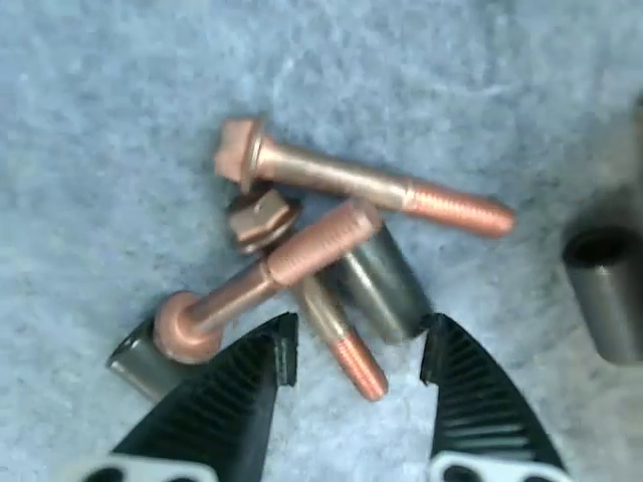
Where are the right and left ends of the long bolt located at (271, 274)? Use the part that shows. (375, 208) and (158, 347)
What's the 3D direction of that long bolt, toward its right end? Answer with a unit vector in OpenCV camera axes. x=0.73, y=-0.47, z=-0.50
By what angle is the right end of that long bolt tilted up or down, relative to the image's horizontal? 33 degrees up
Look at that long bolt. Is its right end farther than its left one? nope
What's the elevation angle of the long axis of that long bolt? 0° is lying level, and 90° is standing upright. 12 degrees
